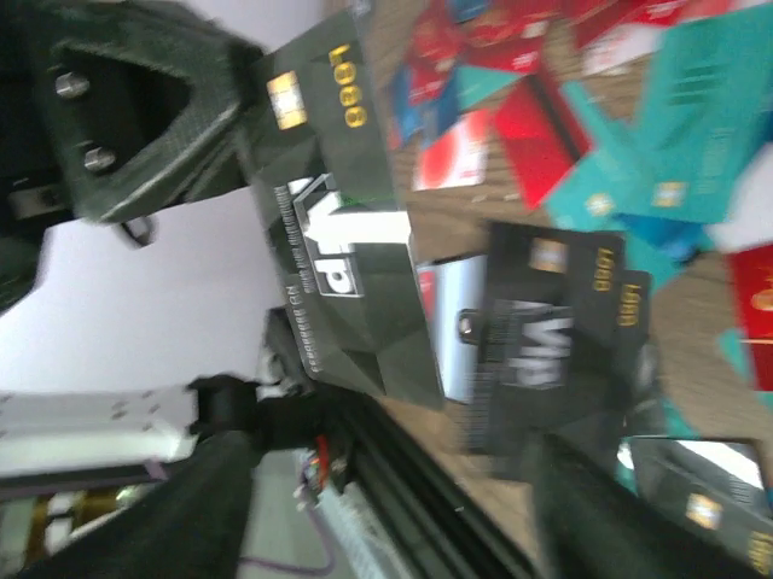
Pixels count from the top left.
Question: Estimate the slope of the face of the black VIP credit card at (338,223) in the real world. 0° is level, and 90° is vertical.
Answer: 34 degrees

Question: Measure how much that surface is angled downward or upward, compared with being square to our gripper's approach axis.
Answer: 4 degrees down

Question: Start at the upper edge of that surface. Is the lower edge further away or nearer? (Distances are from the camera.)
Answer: further away

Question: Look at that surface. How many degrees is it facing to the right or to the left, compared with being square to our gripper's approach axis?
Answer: 37 degrees left

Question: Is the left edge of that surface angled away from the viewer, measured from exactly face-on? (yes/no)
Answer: yes

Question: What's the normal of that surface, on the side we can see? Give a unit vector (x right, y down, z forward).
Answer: (-0.61, 0.39, -0.69)

